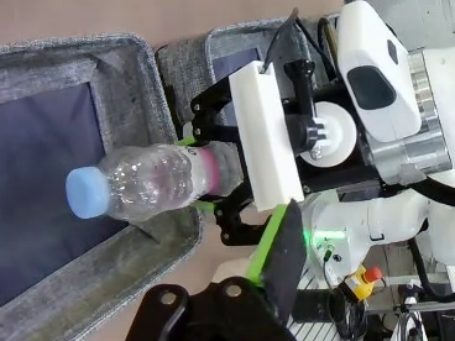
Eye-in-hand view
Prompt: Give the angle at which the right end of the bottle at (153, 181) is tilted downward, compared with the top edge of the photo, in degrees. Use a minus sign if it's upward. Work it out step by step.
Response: Ends: right (239, 161); left (67, 199)
Result: -13

